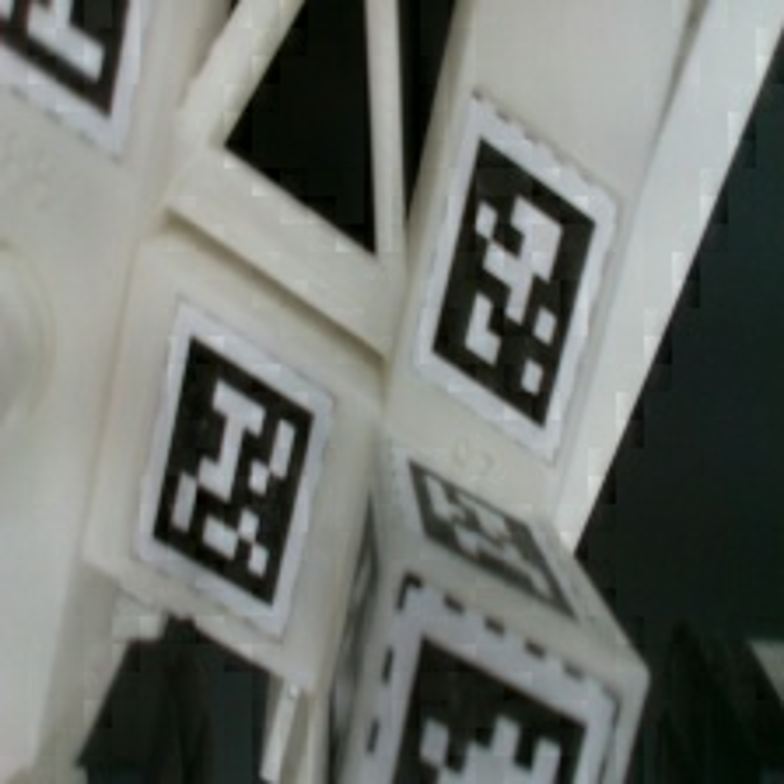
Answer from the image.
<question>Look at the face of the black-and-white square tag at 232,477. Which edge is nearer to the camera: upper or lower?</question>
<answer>Upper</answer>
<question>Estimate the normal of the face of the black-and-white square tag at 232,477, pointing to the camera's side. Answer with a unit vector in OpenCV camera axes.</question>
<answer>(0.06, 0.21, -0.98)</answer>
